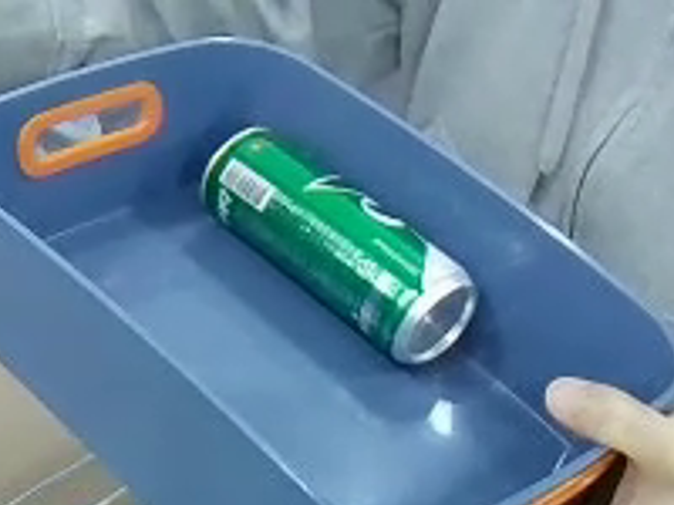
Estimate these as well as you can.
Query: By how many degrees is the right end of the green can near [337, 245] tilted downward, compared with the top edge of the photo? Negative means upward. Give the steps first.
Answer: Ends: right [459, 338]; left [211, 157]
Result: 36
